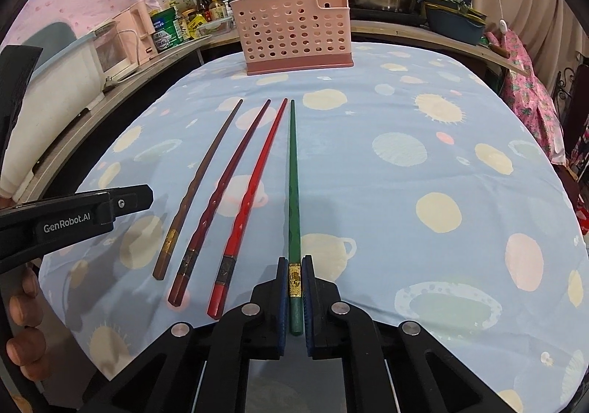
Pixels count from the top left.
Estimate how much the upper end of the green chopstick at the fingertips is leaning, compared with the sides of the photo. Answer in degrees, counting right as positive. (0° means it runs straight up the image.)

-1

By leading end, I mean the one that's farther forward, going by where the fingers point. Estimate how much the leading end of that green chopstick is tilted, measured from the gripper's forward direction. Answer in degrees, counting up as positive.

35

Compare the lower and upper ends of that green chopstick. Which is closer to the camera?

The lower end

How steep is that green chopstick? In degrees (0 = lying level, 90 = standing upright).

3°

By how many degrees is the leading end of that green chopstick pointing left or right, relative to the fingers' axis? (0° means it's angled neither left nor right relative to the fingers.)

Left by 1°

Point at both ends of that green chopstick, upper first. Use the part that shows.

(292, 99) and (296, 335)

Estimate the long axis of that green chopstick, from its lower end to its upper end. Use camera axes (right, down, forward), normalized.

(-0.01, -0.76, 0.65)

